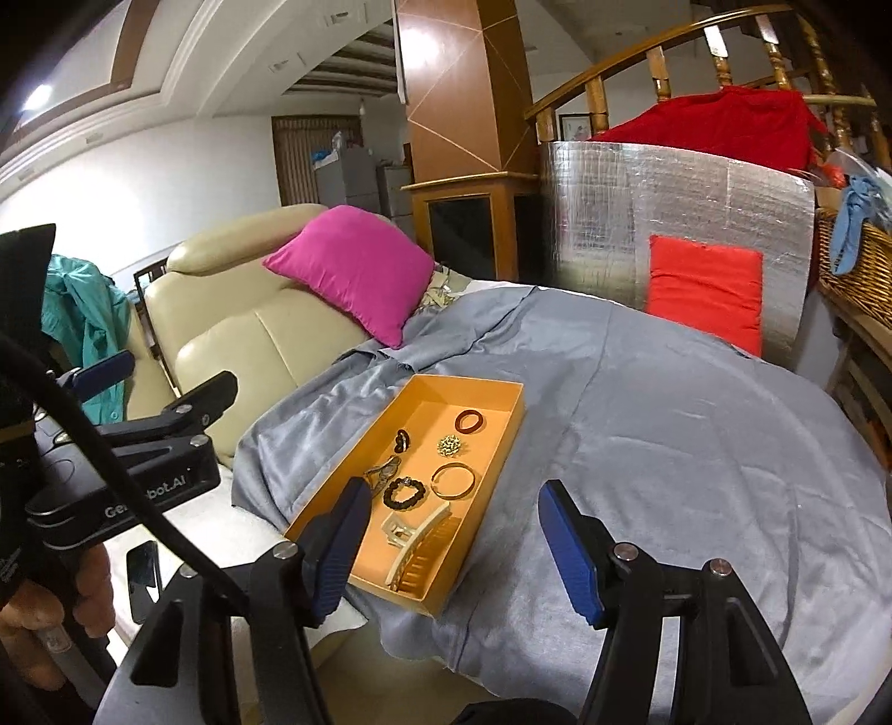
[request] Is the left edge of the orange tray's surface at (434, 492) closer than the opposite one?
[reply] No
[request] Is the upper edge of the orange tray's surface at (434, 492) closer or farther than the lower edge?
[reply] Farther
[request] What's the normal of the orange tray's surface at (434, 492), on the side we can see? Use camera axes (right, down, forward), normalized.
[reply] x=-0.16, y=-0.86, z=-0.48
